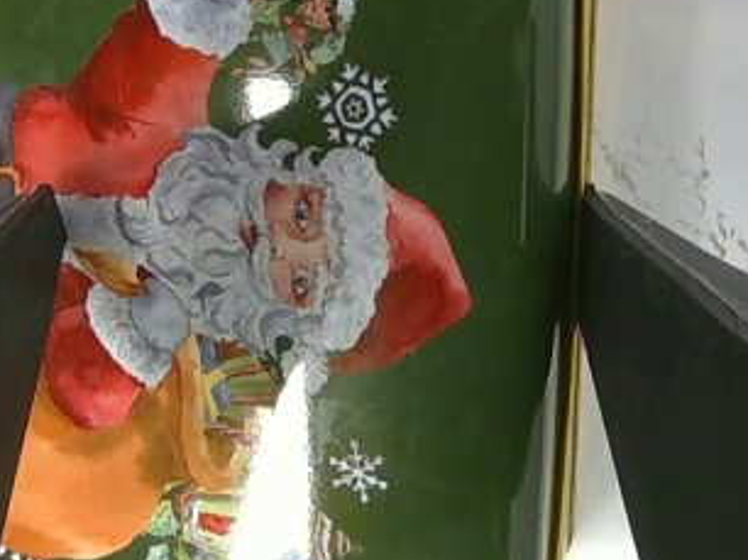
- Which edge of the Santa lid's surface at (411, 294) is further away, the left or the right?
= left
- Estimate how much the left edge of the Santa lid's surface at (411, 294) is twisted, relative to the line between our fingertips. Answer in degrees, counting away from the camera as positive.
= 17
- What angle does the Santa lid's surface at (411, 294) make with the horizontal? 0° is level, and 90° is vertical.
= 5°
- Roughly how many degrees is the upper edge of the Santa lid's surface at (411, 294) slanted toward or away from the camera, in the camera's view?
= toward by 20°
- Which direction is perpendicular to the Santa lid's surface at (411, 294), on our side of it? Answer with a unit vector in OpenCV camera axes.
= [-0.23, 0.32, -0.92]
